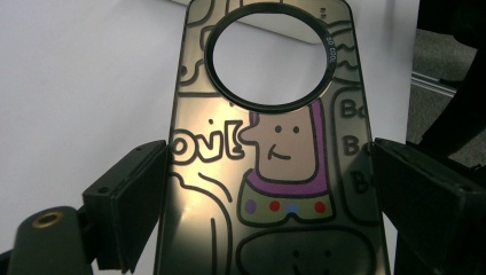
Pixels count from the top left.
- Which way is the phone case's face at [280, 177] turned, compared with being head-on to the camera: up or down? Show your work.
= Normal (right, down, forward): [-0.01, -0.34, -0.94]
Result: up
